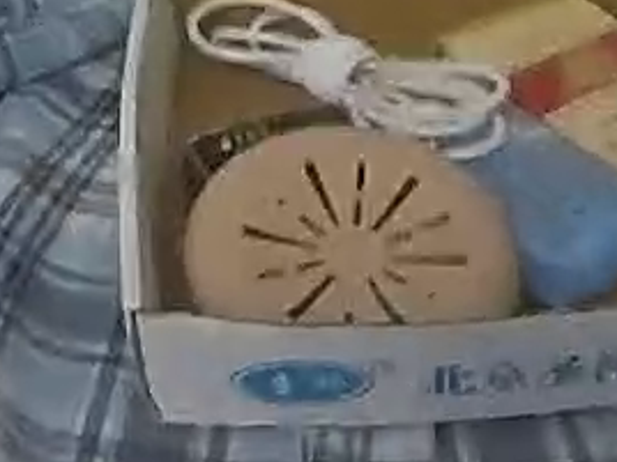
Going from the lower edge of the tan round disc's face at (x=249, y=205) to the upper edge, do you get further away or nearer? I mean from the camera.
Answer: further away
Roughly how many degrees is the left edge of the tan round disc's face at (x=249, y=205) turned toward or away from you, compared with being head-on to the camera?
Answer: toward by 3°
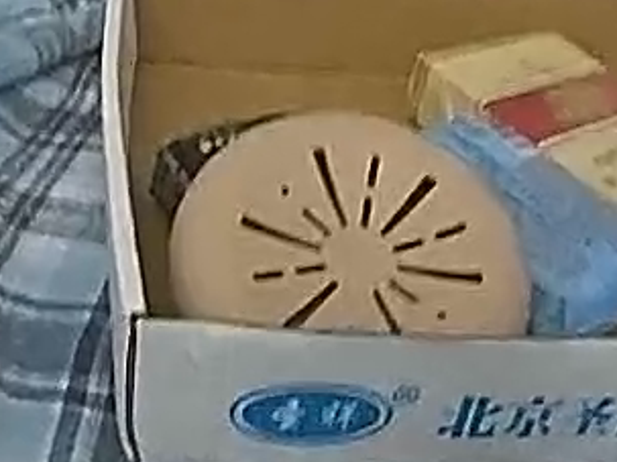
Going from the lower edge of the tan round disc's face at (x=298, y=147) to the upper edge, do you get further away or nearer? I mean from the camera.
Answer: further away
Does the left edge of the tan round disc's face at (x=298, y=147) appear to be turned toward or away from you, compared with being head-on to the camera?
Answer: toward
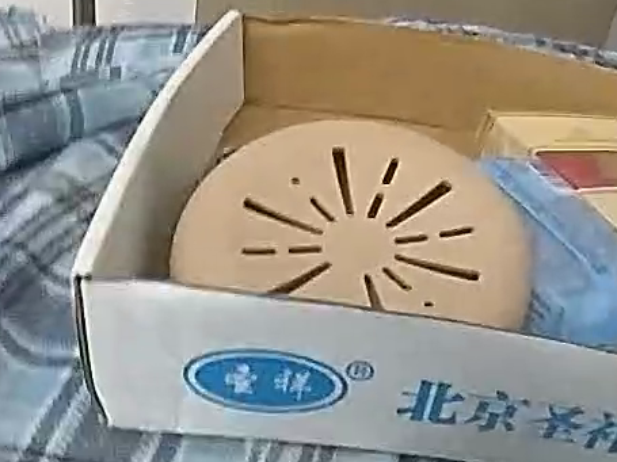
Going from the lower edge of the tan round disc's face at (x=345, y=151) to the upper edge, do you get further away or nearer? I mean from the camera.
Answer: further away
